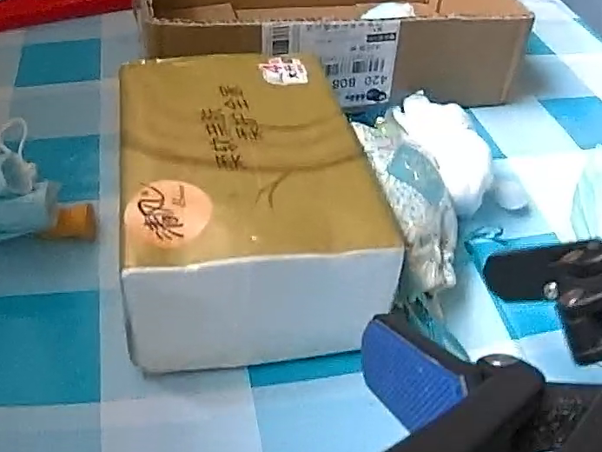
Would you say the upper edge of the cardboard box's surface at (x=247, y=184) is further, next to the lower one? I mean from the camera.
Yes
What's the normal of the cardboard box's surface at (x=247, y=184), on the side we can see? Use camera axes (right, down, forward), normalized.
x=0.09, y=-0.70, z=-0.71
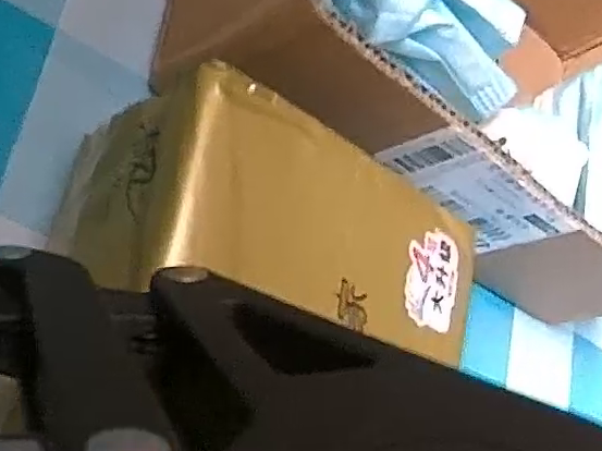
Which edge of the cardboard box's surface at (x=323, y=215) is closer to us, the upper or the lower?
Lower
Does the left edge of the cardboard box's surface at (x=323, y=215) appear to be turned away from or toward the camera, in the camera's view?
Toward
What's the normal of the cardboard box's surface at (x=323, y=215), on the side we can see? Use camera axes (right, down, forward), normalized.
x=0.67, y=-0.21, z=-0.72
